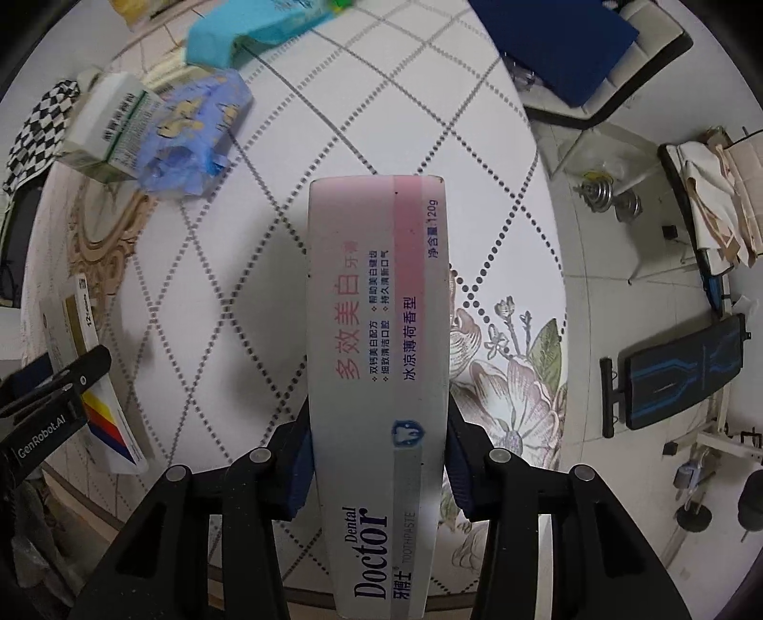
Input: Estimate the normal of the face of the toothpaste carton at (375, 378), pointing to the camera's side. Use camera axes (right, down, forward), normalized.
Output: (-0.04, 0.00, -1.00)
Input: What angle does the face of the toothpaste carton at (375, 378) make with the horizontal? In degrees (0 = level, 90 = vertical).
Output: 4°
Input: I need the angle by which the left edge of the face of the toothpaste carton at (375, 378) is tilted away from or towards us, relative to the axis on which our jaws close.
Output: Away by 3°
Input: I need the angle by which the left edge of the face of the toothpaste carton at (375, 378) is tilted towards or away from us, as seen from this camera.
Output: Away by 3°
